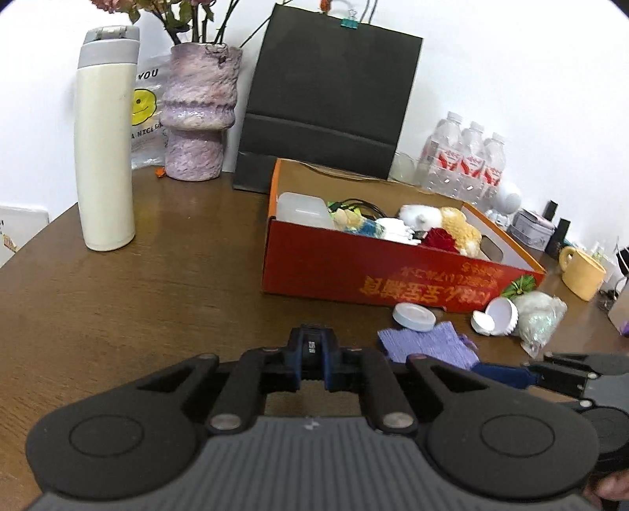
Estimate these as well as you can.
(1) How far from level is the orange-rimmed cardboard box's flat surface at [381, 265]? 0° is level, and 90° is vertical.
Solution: 87 degrees
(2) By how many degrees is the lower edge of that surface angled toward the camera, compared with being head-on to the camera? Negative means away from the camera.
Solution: -37
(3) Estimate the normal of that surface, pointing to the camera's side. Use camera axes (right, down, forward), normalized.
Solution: (0.07, 0.56, -0.83)
